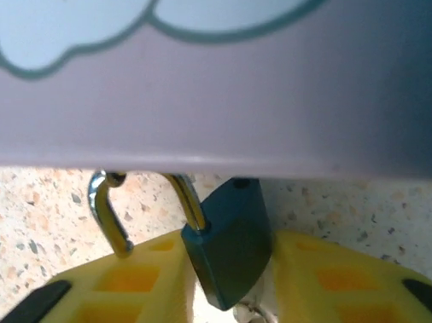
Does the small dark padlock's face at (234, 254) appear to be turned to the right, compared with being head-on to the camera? Yes.
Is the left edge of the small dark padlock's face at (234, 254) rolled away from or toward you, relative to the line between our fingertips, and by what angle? 40° toward me.
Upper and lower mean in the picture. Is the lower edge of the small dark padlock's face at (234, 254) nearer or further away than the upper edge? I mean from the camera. Further away.
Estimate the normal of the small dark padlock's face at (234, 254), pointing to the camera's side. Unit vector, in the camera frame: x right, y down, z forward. x=0.61, y=0.34, z=-0.72
